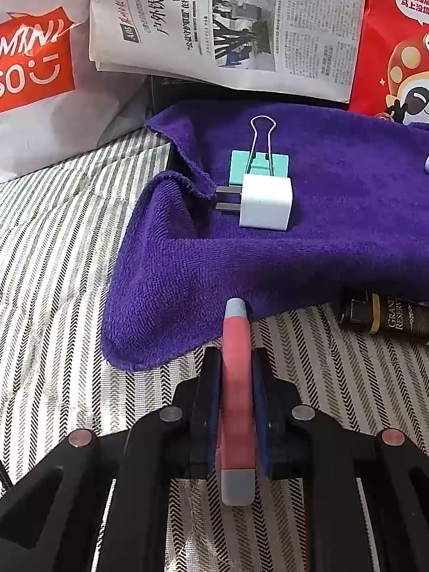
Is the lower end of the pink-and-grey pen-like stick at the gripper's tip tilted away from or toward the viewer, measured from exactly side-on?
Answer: Toward.
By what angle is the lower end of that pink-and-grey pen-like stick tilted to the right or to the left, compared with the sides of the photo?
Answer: 0°.
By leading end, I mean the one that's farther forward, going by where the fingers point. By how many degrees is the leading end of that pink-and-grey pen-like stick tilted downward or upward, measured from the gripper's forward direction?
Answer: Up by 39°.
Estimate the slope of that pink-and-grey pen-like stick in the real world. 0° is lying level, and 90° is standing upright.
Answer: 2°.
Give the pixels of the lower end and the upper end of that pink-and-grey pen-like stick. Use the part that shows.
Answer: (237, 505) and (236, 298)
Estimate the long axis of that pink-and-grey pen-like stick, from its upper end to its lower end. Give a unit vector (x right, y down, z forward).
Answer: [-0.04, 0.82, -0.57]
